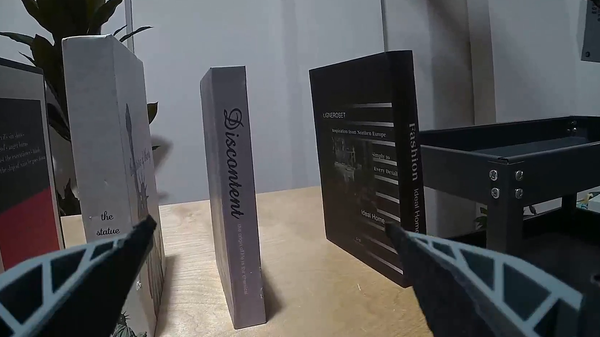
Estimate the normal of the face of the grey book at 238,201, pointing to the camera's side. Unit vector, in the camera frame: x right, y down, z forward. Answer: [0.28, 0.17, -0.95]
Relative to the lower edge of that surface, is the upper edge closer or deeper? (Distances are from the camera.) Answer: closer
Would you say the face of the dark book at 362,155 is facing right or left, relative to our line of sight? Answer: left
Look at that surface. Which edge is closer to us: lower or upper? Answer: the upper edge
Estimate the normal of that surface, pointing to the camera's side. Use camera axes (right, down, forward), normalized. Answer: [-0.90, 0.18, -0.40]
